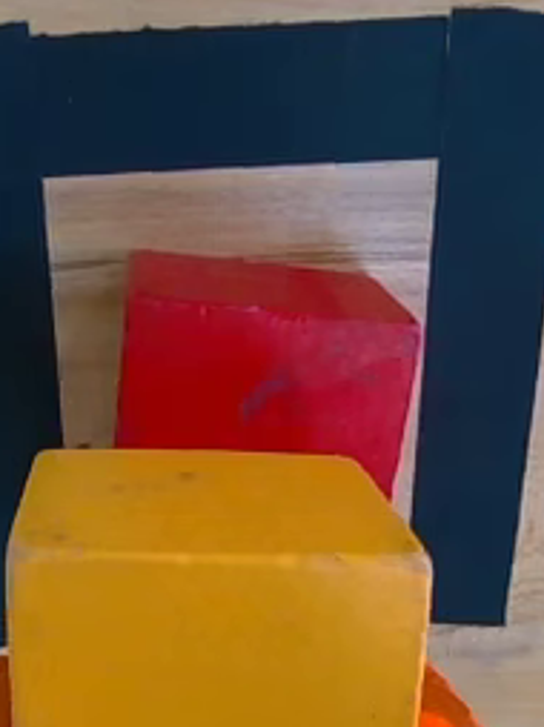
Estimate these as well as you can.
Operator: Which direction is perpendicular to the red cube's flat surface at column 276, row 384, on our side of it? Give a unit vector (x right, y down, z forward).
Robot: (0.08, 0.28, -0.96)
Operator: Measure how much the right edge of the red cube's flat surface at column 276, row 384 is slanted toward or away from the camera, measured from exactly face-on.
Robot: 5° away
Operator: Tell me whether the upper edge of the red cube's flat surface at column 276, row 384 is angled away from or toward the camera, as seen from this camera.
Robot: toward
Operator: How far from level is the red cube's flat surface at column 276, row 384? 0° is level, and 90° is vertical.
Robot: 4°
